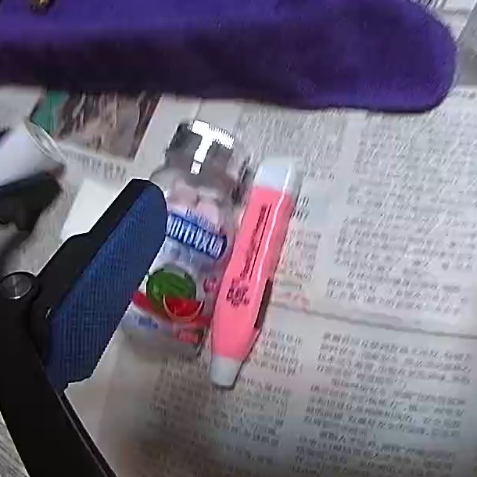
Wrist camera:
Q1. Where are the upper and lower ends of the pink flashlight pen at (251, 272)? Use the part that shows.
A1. (282, 156) and (222, 387)

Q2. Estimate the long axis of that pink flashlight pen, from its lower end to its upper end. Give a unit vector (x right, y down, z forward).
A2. [0.28, -0.94, 0.20]

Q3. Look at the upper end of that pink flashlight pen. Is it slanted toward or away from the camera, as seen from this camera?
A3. away from the camera

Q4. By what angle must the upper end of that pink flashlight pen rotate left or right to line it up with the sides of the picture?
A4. turn it left by 15°

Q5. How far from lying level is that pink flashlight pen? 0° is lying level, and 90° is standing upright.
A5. 2°

